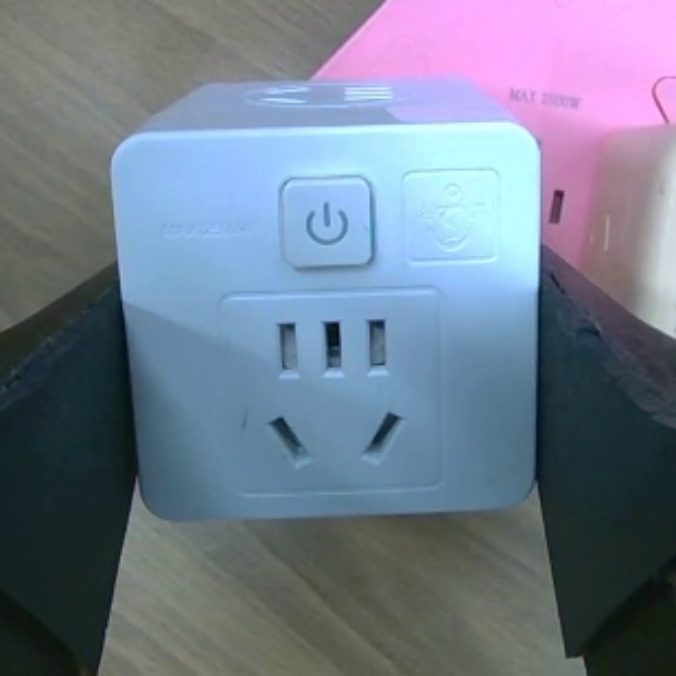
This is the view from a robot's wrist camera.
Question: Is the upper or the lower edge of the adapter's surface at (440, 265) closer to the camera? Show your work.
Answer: Normal (right, down, forward): x=-0.01, y=0.35, z=-0.94
Result: The upper edge

